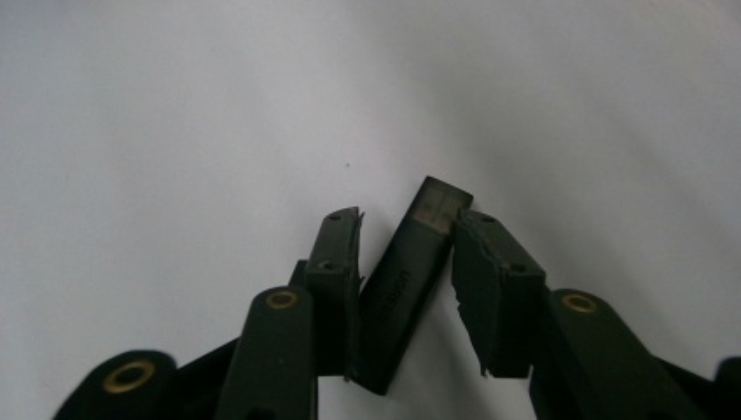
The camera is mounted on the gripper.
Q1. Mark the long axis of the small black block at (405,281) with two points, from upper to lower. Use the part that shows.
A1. (447,183) and (360,385)

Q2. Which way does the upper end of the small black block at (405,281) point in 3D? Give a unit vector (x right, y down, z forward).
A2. [0.42, -0.87, 0.27]

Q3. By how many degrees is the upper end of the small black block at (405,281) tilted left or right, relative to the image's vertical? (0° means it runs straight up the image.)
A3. 23° right.

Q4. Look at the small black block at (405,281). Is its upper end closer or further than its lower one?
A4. Further.

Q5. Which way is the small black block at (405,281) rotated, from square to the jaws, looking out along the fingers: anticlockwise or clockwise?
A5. Clockwise.

